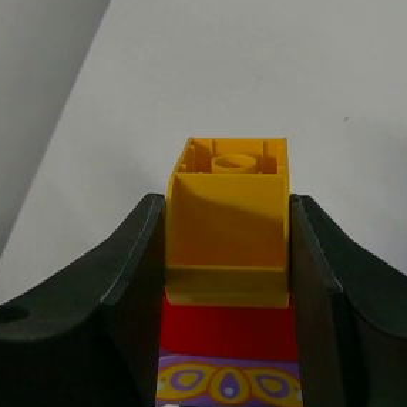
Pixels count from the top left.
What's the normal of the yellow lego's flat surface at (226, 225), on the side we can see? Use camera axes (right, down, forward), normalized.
(-0.11, -0.21, -0.97)
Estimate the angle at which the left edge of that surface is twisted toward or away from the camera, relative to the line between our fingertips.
3 degrees away
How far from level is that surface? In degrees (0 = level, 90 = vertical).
43 degrees
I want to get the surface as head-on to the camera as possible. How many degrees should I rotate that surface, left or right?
turn it 4 degrees right
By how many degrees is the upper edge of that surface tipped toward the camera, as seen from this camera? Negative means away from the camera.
-10
